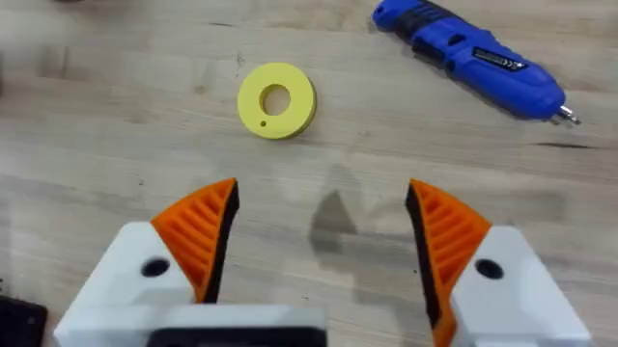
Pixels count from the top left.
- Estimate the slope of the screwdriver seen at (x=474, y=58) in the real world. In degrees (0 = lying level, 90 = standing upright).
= 2°.
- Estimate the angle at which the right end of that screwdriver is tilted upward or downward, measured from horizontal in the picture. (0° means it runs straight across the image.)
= Down by 32°.
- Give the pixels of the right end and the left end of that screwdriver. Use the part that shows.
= (x=579, y=124) and (x=380, y=0)
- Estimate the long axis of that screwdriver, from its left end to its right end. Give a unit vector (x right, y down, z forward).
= x=0.75, y=0.62, z=-0.24
